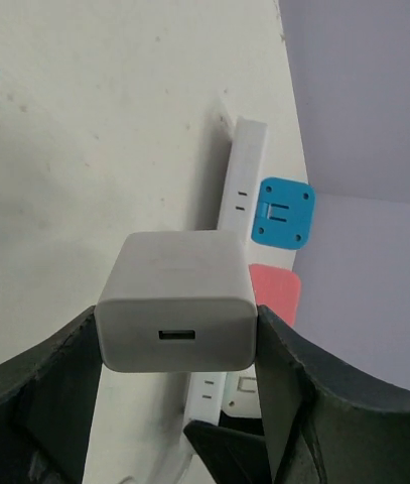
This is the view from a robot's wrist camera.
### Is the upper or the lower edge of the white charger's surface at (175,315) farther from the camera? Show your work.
Normal (right, down, forward): (-0.01, 0.41, -0.91)
Result: lower

